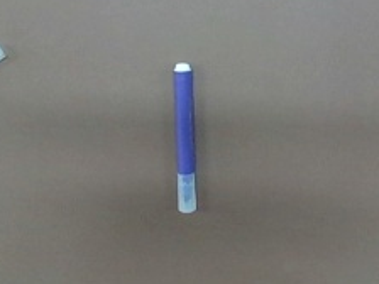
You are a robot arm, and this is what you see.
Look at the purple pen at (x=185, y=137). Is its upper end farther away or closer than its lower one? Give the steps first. Ends: upper (x=181, y=63); lower (x=188, y=212)
Axis, lower to upper (right, down, forward): x=-0.04, y=-0.96, z=-0.26
Result: Closer
